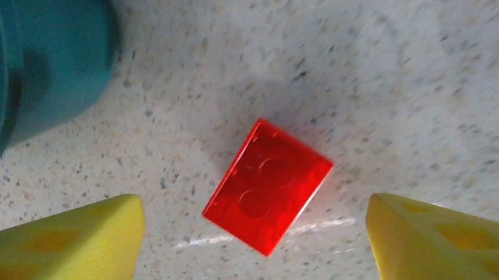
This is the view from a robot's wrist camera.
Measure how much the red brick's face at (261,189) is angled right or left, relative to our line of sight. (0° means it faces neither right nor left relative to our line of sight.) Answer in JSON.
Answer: {"direction": "left", "degrees": 7}
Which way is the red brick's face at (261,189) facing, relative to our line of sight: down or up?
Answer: Down
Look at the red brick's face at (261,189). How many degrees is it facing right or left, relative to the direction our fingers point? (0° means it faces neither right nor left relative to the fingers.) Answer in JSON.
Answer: {"direction": "left", "degrees": 9}
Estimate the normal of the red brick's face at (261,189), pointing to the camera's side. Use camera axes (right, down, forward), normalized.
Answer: [-0.15, 0.26, -0.95]
